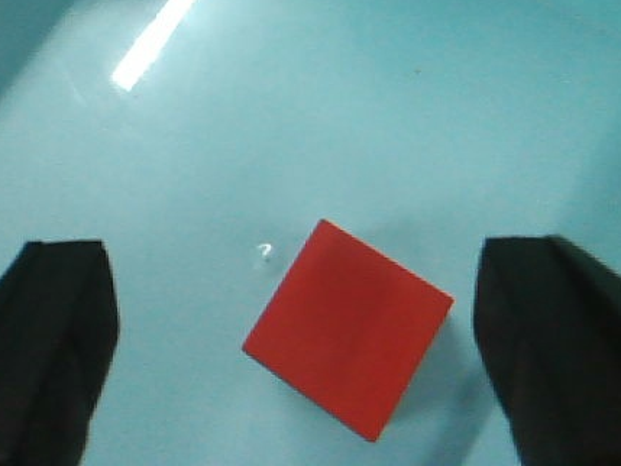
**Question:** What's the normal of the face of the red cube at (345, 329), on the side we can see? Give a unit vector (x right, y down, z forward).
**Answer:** x=-0.09, y=-0.19, z=-0.98

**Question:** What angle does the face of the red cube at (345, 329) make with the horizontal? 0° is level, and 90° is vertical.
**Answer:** 2 degrees.

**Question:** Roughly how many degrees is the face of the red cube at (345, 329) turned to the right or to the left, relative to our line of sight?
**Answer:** 2 degrees left.

